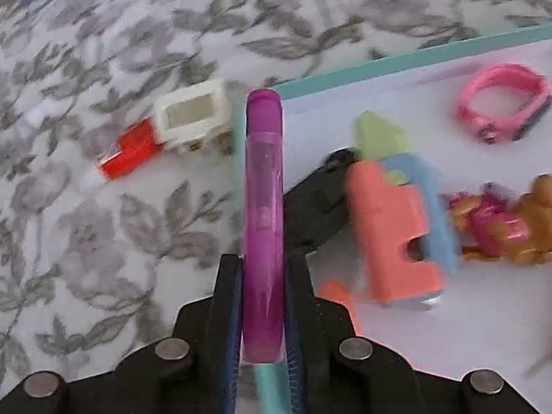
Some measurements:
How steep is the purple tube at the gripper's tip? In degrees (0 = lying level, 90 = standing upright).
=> 6 degrees.
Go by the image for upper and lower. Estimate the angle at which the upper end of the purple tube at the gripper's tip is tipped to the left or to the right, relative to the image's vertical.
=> 1 degree right.
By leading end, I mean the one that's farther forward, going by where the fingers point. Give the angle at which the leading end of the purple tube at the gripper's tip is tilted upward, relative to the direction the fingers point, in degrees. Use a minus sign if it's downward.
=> 51
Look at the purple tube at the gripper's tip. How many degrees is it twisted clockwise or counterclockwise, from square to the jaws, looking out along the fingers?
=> 1 degree CW.
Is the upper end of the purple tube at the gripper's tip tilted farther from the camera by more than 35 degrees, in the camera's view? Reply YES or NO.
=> NO
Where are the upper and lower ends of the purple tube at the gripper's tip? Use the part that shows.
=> <263, 89> and <261, 363>
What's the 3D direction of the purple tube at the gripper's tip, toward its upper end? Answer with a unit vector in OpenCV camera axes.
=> [0.00, -0.96, 0.29]
